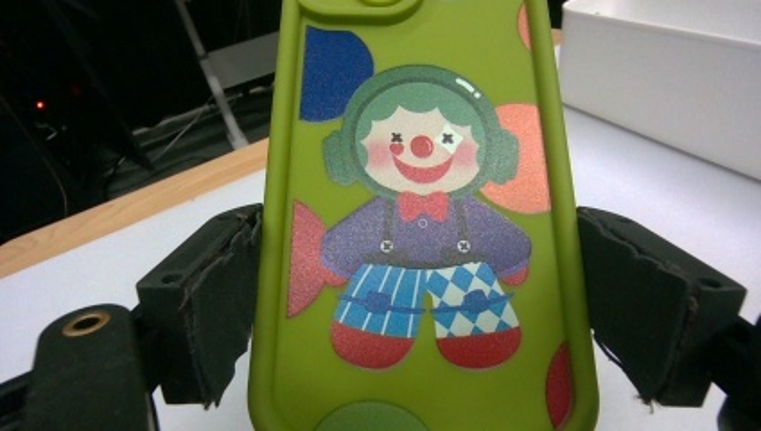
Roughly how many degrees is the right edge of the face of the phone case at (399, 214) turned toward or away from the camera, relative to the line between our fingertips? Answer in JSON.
{"direction": "away", "degrees": 1}
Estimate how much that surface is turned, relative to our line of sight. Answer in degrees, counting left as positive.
-3
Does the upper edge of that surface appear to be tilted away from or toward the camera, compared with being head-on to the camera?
away
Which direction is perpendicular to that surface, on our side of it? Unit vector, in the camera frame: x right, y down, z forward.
x=0.01, y=-0.24, z=-0.97
